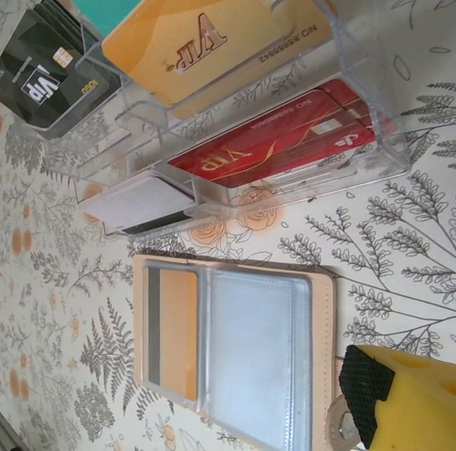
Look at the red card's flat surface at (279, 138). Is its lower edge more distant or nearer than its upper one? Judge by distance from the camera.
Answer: More distant.
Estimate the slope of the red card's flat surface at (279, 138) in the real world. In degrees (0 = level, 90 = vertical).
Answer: 78 degrees.
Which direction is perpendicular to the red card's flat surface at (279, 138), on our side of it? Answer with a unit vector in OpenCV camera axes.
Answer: x=0.01, y=0.96, z=-0.29
